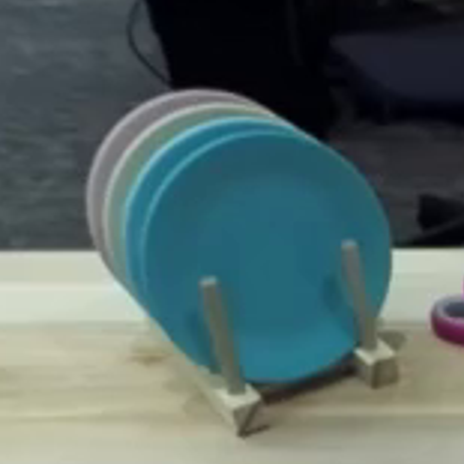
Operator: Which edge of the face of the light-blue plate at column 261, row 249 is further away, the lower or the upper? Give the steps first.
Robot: Normal (right, down, forward): [0.31, 0.14, -0.94]
Result: The lower edge.
